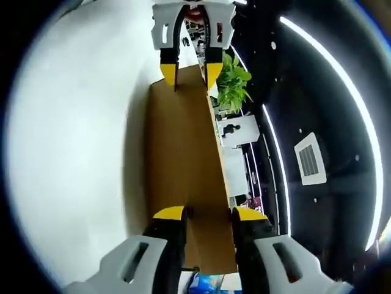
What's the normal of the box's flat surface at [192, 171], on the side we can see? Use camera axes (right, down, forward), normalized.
x=-0.36, y=-0.31, z=-0.88
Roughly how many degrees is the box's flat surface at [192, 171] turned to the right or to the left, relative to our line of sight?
Left by 23 degrees
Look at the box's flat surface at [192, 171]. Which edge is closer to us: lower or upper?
Lower
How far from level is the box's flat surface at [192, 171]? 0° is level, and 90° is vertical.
86 degrees
